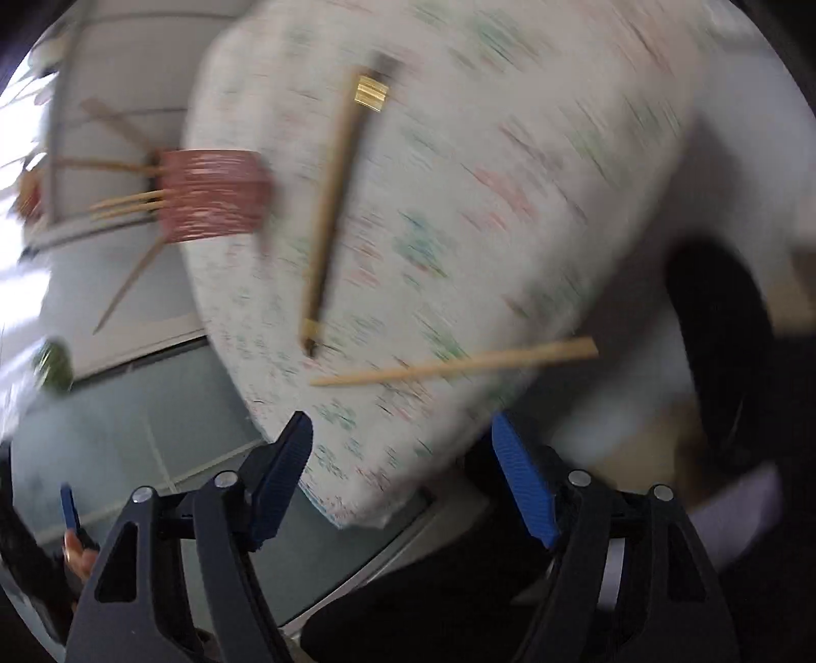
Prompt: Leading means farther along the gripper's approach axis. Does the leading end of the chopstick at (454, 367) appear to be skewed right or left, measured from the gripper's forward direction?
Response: Left.

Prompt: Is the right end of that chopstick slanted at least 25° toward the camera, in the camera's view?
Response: Yes.

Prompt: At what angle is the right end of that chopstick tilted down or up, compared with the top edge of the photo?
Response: Up by 8°.

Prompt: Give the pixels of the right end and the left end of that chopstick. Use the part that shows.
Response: (597, 345) and (309, 383)

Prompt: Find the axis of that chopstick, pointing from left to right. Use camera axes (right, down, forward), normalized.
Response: (0.75, -0.18, -0.64)

